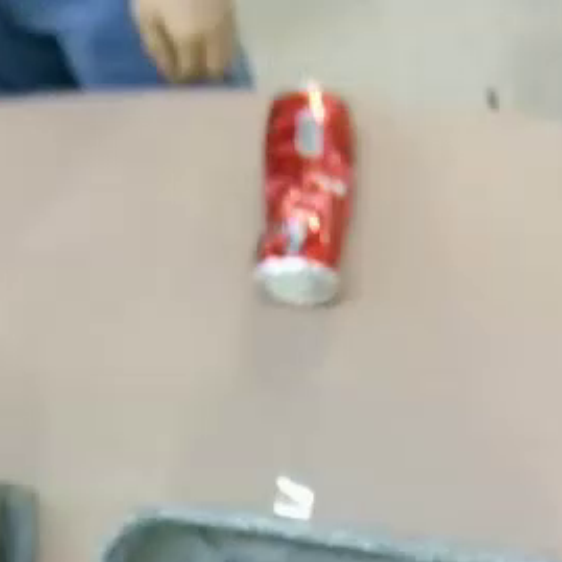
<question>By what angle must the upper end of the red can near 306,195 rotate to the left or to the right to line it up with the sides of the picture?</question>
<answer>Turn it 5 degrees left.</answer>
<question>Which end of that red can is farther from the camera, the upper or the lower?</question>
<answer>Upper.</answer>
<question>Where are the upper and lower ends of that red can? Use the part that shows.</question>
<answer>315,86 and 295,304</answer>
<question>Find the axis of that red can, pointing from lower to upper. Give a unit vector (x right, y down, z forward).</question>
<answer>x=0.12, y=-0.92, z=0.37</answer>
